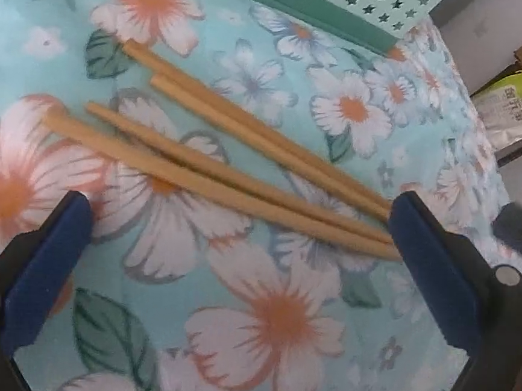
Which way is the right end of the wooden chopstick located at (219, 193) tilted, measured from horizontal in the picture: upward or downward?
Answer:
Down.
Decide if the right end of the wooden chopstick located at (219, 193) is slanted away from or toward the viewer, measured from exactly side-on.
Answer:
Away.
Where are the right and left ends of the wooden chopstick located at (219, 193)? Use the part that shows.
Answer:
(399, 256) and (44, 113)
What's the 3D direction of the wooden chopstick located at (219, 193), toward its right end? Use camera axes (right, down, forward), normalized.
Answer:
(0.82, 0.33, 0.46)
